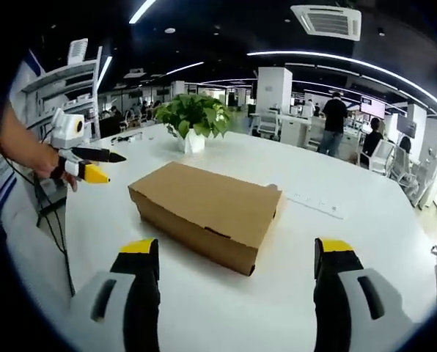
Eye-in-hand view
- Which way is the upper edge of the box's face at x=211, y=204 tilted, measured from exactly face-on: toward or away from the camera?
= away from the camera
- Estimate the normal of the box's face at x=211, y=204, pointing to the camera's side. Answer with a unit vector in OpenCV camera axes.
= x=-0.01, y=-0.88, z=-0.47
